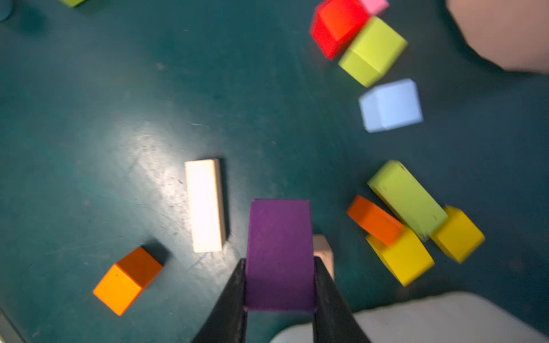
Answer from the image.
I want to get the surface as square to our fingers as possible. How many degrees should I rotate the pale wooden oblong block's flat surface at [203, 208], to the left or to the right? 0°
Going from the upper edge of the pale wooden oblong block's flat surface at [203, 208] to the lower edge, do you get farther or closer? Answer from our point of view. farther
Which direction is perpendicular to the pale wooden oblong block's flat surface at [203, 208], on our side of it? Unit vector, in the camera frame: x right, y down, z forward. [-0.01, 0.08, -1.00]
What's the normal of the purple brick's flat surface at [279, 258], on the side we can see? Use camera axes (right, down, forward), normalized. [-0.01, -0.39, -0.92]
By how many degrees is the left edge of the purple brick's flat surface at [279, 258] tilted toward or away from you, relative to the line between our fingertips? 0°
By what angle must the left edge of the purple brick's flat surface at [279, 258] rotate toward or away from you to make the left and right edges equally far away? turn it away from me by 1°
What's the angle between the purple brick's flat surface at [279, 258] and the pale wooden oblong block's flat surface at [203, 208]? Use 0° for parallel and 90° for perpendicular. 28°
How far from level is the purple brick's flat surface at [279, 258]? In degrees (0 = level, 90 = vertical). 27°
